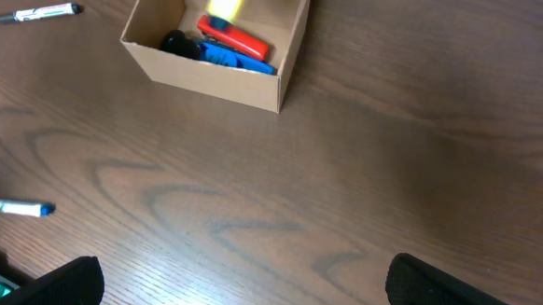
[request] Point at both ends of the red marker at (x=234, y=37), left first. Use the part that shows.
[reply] (x=200, y=18) and (x=267, y=55)
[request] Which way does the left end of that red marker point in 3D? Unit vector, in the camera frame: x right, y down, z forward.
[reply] (-0.86, -0.51, 0.03)
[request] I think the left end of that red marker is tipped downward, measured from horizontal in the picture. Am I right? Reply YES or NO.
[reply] NO
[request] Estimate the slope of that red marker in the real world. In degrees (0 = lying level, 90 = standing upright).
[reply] 6°.
